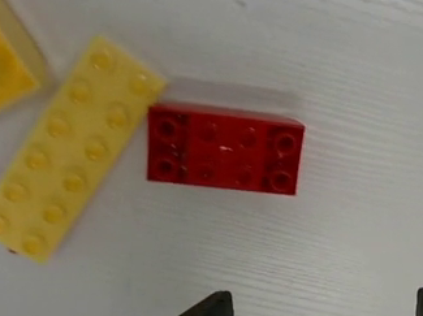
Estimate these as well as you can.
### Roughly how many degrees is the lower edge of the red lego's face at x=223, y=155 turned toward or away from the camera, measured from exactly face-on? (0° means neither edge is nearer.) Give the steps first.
Normal (right, down, forward): [-0.05, 0.22, -0.97]
Result: Away from the camera by 12°.

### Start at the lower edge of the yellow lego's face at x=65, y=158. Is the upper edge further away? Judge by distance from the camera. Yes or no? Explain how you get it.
Normal (right, down, forward): [0.02, 0.20, -0.98]
Result: No.

